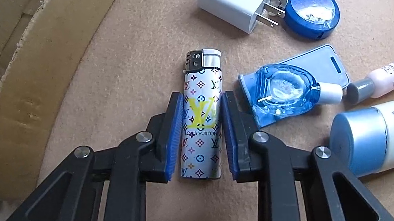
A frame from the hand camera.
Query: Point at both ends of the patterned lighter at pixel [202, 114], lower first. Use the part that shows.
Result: [201, 179] and [202, 48]
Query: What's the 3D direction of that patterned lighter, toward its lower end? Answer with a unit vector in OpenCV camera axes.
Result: (-0.01, 1.00, -0.10)
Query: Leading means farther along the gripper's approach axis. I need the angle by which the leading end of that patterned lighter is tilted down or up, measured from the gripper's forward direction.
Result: Up by 52 degrees
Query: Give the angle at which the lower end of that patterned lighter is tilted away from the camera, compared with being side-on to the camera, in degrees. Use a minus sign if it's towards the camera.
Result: -5
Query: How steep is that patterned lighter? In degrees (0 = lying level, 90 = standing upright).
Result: 6 degrees
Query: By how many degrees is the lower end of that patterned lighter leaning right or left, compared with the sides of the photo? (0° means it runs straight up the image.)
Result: Left by 1 degree
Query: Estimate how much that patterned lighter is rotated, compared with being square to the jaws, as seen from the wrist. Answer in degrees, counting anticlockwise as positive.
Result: -1
